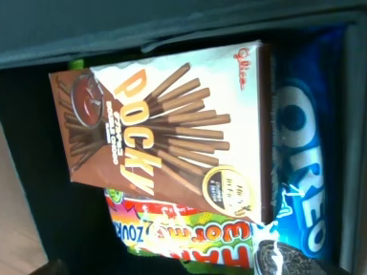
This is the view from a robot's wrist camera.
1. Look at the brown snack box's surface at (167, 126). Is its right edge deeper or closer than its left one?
closer
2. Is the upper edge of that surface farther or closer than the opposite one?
closer
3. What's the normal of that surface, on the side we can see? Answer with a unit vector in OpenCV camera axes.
[-0.57, 0.21, -0.80]
